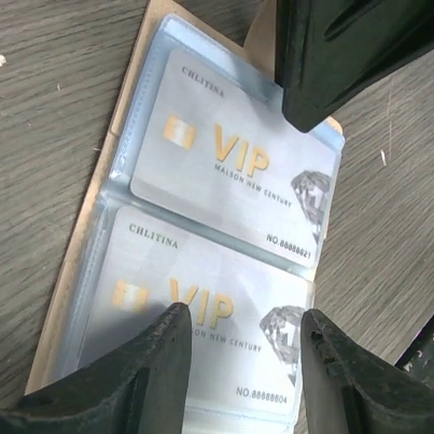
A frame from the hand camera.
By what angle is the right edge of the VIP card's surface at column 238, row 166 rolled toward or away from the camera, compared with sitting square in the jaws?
away from the camera by 37 degrees
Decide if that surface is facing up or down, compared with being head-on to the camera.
up
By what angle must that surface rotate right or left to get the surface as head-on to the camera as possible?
turn it left by 37 degrees
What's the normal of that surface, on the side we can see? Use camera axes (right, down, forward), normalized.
(0.54, -0.13, -0.83)
